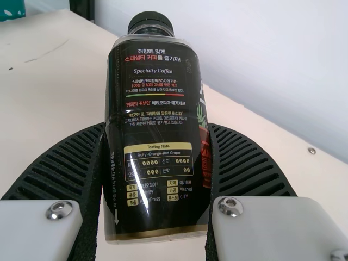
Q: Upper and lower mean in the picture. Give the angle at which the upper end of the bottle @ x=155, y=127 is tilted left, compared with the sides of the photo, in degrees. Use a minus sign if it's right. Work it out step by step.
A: Ends: upper x=149, y=11; lower x=161, y=240
Result: 3
